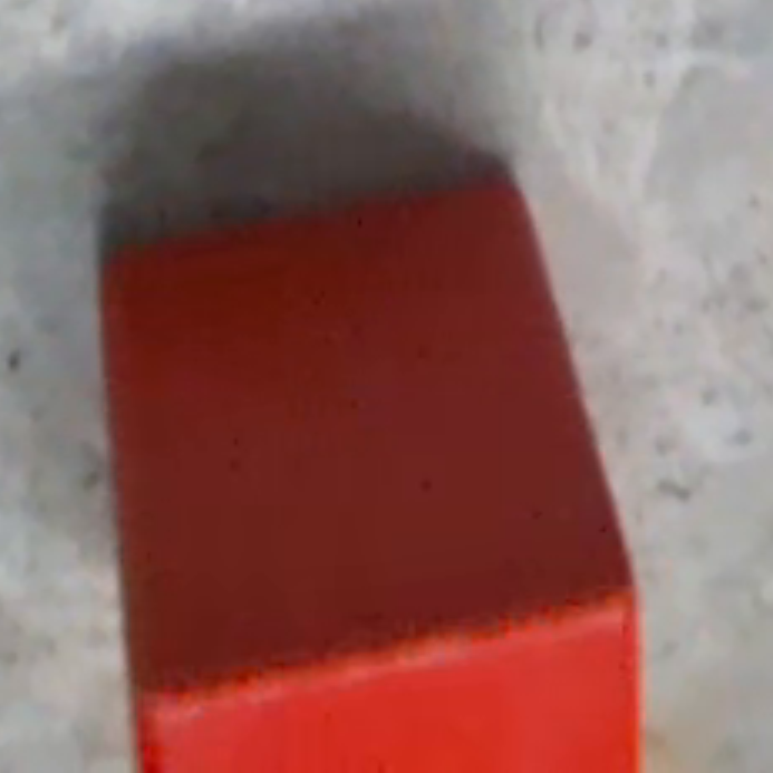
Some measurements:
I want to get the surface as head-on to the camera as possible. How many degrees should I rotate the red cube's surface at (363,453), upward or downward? Turn it down by 39 degrees.
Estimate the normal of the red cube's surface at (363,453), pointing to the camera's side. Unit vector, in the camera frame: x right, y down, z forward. x=-0.04, y=-0.65, z=-0.76
